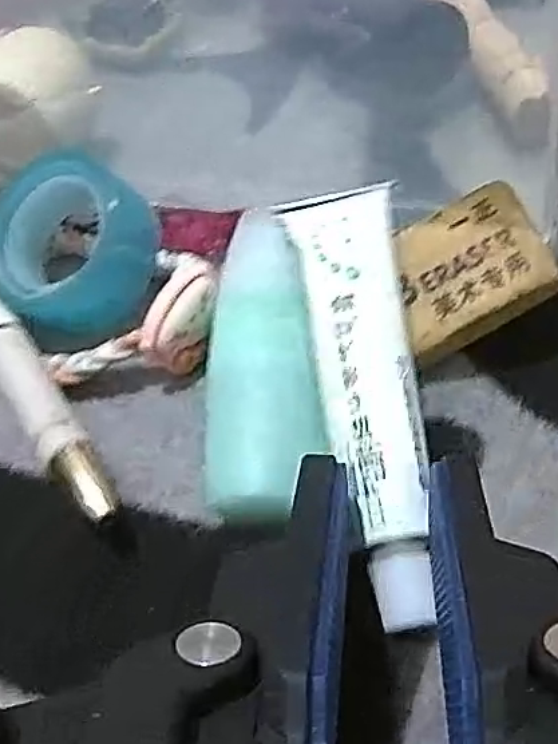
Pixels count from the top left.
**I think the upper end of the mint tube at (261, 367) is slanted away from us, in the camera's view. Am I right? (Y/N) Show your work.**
Ends: upper (264, 209); lower (262, 524)
Axis, lower to upper (right, down, forward): (0.00, -0.87, 0.50)
Result: Y

